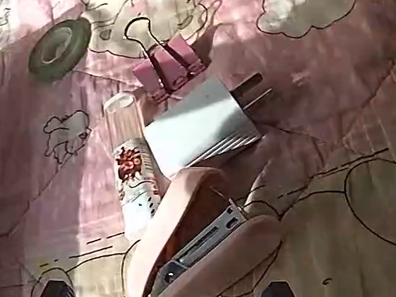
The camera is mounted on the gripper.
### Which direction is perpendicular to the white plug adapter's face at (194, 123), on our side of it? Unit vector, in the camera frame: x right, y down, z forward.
(-0.48, -0.32, -0.82)

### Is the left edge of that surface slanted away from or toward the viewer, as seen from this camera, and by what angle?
31° away.

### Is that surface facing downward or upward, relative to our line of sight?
Up.

